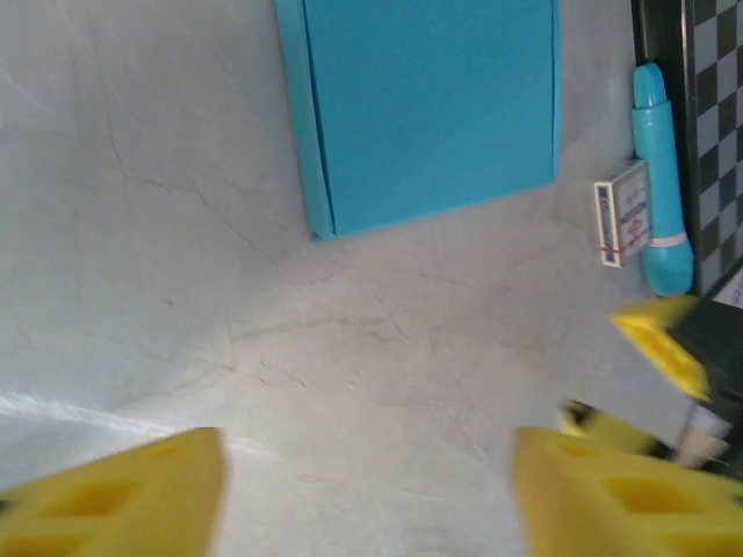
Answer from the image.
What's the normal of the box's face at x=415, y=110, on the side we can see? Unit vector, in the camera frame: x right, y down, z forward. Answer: (0.53, 0.18, -0.83)
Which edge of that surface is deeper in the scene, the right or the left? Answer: the right edge
